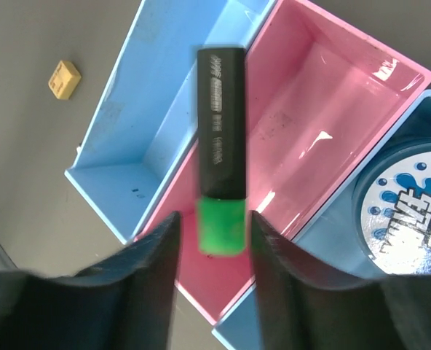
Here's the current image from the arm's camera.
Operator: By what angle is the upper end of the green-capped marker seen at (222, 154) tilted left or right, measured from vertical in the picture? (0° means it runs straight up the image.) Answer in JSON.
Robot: {"direction": "none", "degrees": 0}
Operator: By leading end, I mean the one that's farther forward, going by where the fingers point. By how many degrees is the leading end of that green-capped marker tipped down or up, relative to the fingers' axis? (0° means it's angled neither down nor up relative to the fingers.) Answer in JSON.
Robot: {"direction": "up", "degrees": 50}
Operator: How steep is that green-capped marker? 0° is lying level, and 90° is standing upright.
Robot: 0°
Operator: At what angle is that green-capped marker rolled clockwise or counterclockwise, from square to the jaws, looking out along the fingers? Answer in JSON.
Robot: {"direction": "none", "degrees": 0}
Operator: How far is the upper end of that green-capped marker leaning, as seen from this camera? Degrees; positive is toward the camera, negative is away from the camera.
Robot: 6
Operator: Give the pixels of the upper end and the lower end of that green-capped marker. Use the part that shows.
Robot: (222, 47) and (221, 255)
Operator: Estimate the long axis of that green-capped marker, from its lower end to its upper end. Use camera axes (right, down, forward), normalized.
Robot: x=0.00, y=-0.99, z=-0.17
